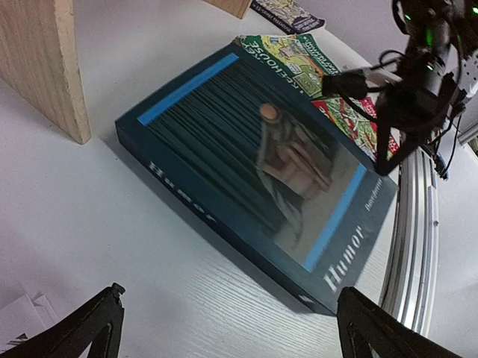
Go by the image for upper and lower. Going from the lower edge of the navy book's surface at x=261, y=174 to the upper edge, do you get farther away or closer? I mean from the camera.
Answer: Farther away.
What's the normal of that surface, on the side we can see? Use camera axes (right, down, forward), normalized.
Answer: [0.31, -0.39, -0.87]
